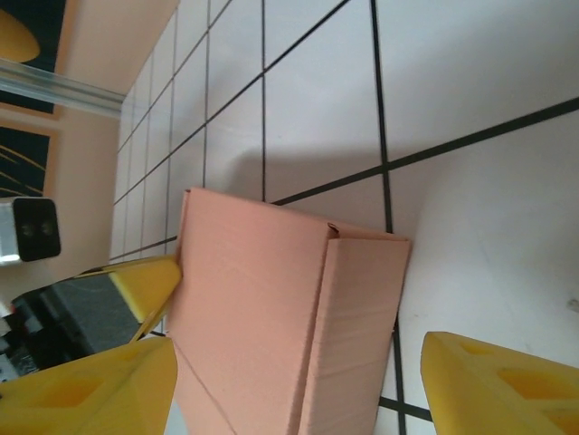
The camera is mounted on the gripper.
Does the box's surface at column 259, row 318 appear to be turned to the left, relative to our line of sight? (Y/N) Y
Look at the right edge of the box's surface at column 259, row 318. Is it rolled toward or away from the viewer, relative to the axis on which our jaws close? Toward.
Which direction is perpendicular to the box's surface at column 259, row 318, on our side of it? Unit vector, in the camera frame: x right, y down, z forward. x=-0.80, y=-0.11, z=-0.59
